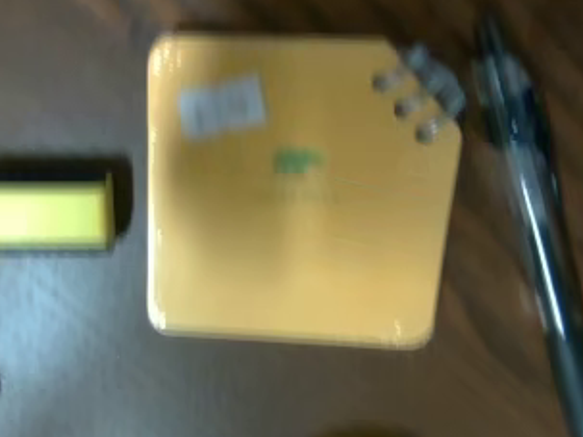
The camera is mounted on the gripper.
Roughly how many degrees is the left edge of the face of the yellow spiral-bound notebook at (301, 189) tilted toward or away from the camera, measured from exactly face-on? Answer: 3° toward the camera
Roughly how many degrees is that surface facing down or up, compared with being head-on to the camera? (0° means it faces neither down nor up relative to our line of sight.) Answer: 11° down
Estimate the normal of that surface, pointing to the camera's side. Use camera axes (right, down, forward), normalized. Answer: (0.04, 0.24, -0.97)
